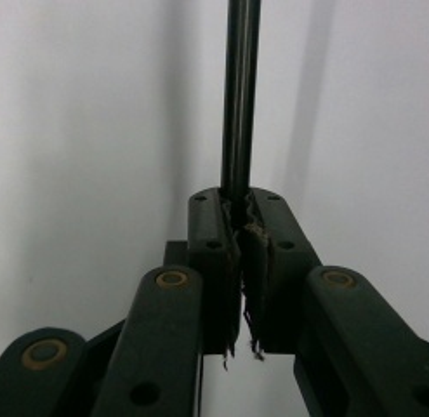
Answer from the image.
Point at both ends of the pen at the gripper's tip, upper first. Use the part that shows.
(245, 0) and (234, 200)
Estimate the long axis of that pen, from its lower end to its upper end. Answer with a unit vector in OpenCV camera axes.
(0.04, -0.94, -0.33)
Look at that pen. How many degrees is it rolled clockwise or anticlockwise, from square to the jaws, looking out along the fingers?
clockwise by 1 degree
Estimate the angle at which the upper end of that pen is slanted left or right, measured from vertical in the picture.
right by 3 degrees
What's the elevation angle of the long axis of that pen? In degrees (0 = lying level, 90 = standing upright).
16 degrees
